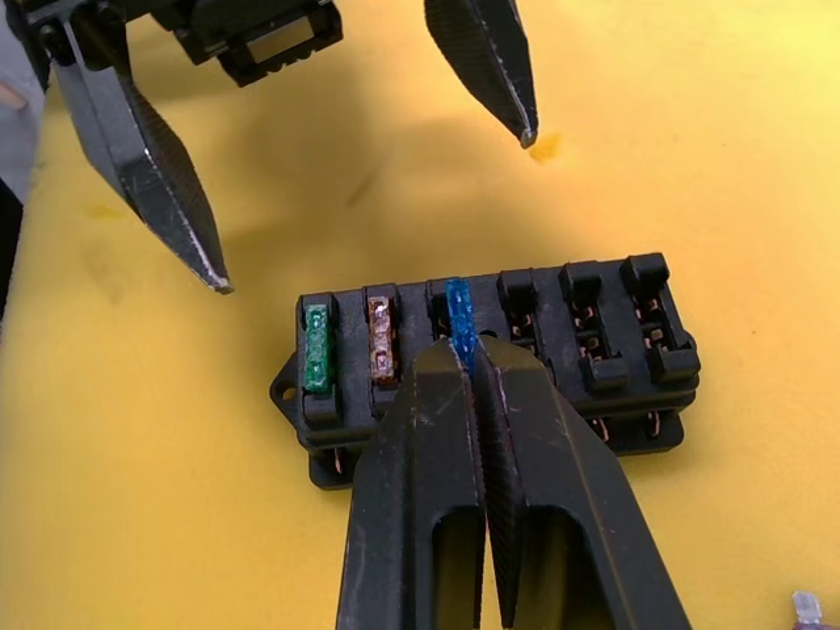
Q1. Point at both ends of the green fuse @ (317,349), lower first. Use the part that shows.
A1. (318,393) and (316,305)

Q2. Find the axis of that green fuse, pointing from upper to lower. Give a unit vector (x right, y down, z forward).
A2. (0.12, 0.86, -0.50)

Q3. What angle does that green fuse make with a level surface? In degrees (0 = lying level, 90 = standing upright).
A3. 3 deg

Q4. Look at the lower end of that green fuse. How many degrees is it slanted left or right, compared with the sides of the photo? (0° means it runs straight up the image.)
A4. Right by 1 deg

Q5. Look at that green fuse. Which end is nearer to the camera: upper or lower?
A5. Lower

